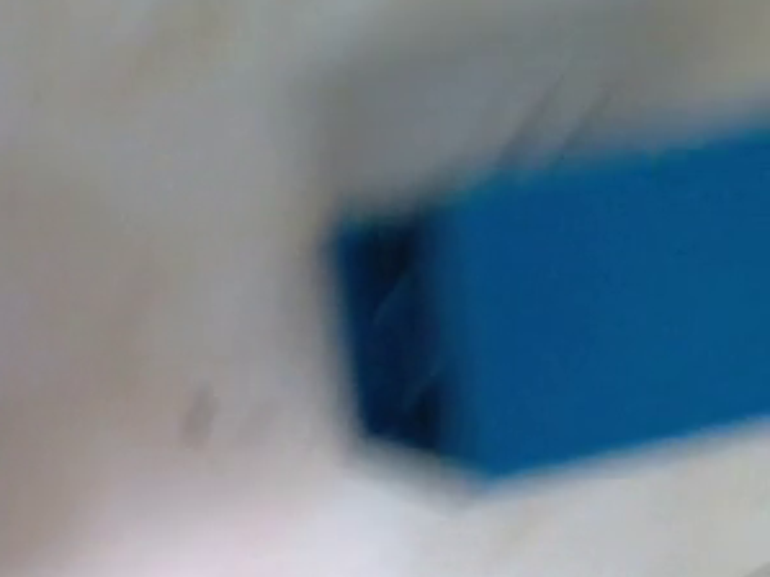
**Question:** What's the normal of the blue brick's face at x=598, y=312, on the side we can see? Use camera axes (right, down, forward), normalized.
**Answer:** (0.37, -0.01, -0.93)

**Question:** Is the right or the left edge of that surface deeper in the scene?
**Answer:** Right.

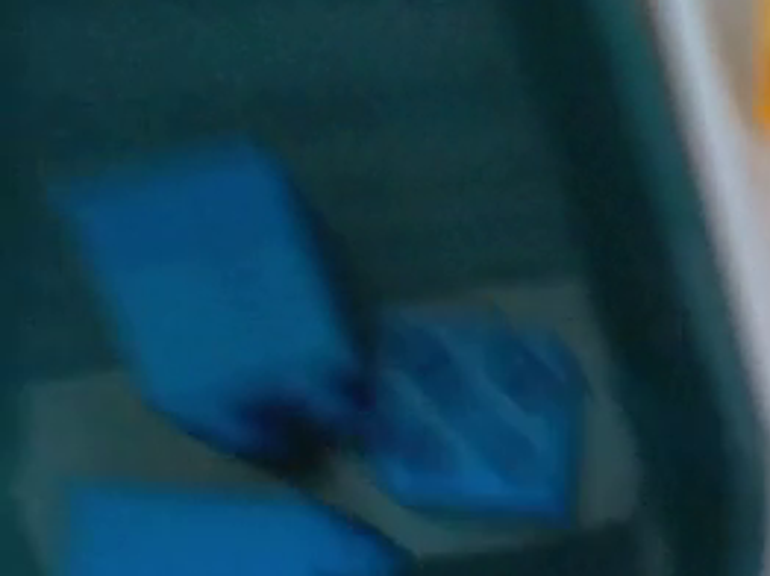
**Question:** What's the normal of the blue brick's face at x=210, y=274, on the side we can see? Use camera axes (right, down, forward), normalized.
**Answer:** (-0.20, -0.27, -0.94)

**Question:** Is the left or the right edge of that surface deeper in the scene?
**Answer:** Left.

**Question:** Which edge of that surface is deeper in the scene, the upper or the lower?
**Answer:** Upper.

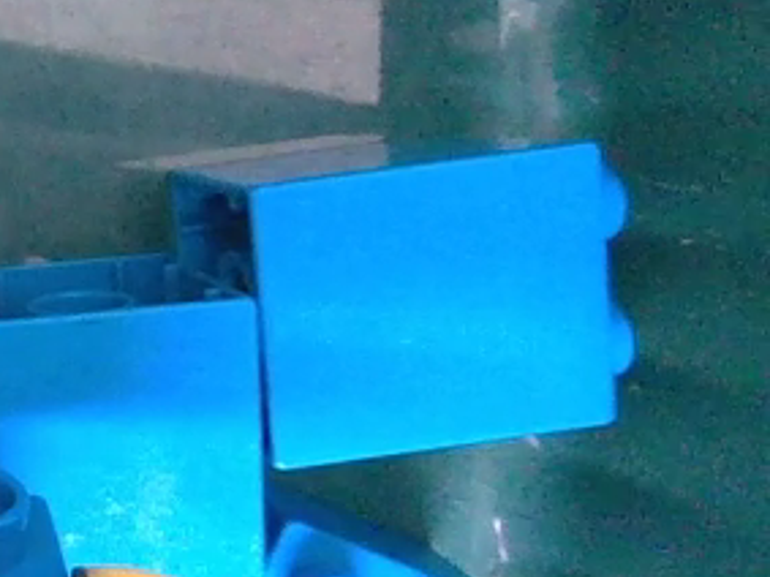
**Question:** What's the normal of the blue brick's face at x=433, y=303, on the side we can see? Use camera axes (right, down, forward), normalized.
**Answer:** (0.42, 0.12, -0.90)

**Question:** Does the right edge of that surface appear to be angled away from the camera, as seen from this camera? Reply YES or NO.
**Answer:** YES

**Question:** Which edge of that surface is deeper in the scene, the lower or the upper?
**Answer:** Lower.

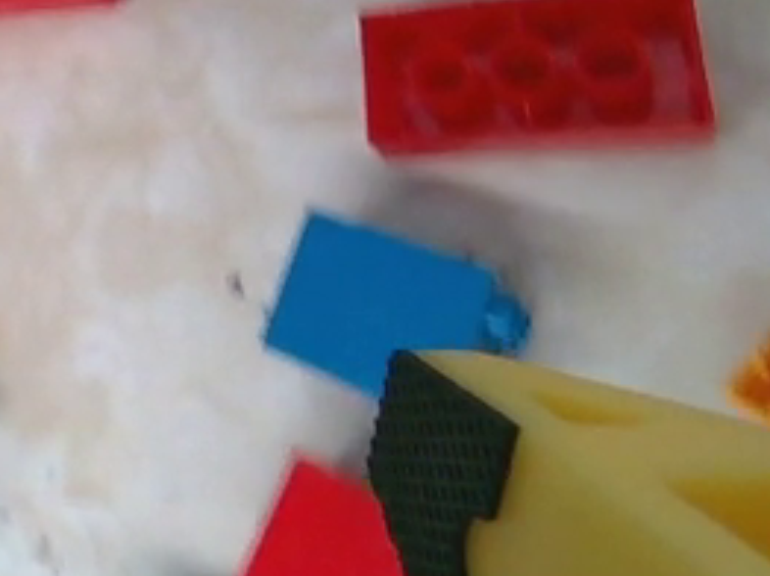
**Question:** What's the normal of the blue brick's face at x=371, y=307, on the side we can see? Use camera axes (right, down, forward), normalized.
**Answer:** (-0.20, -0.13, -0.97)

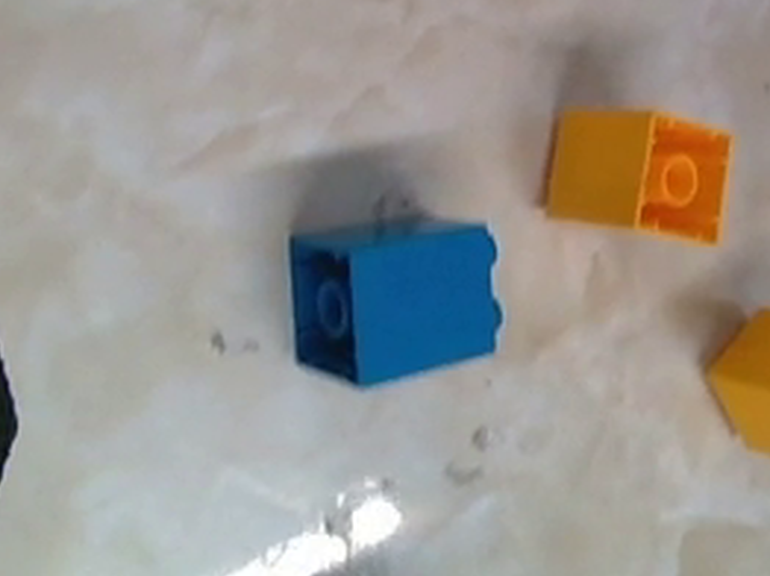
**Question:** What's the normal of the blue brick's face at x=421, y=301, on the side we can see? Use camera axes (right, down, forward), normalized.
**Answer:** (0.51, 0.12, -0.85)

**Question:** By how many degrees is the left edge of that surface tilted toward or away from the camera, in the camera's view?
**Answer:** 33° toward.

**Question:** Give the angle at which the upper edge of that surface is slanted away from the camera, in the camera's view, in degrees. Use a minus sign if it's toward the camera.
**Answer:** -9

